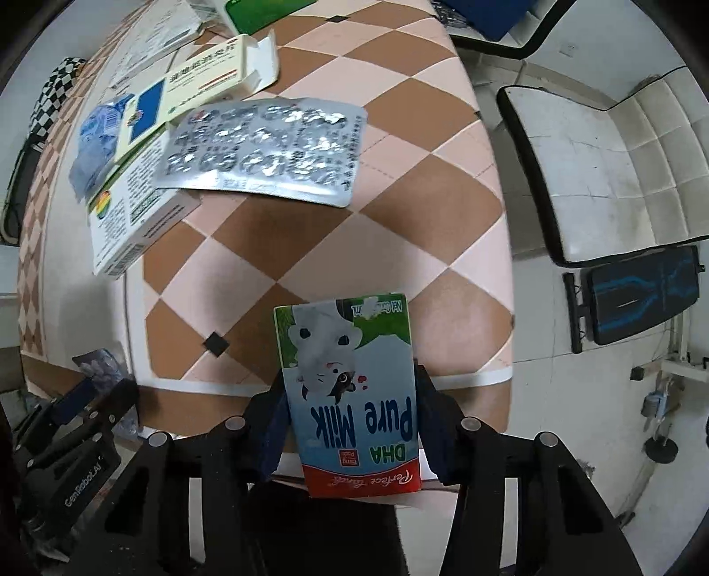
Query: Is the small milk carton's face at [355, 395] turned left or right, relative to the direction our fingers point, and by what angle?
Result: left by 5 degrees
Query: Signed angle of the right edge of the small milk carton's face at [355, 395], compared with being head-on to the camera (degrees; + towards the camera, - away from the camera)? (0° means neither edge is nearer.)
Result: 4
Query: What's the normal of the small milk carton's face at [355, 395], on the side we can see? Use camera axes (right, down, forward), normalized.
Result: (-0.08, -0.10, -0.99)
